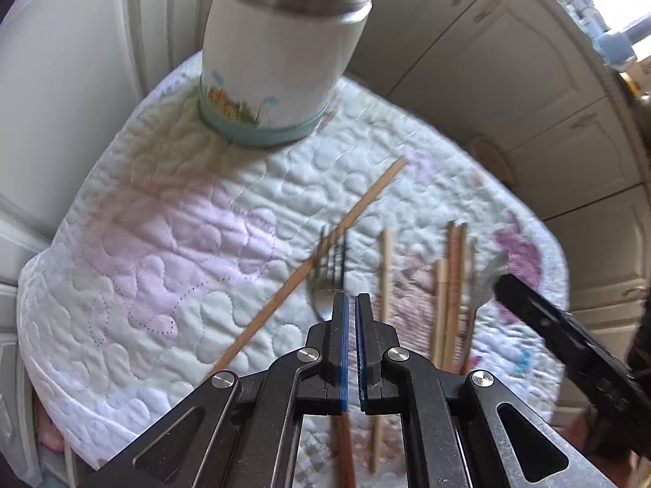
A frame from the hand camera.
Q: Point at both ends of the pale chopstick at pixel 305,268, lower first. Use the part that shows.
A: 209,378 and 404,157
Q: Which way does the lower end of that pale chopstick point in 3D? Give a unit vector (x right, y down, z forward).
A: x=-0.62, y=0.69, z=-0.38
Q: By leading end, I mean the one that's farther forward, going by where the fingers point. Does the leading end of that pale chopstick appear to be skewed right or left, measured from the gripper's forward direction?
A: Right.
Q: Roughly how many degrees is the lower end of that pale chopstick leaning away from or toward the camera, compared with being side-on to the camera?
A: Toward by 22 degrees.
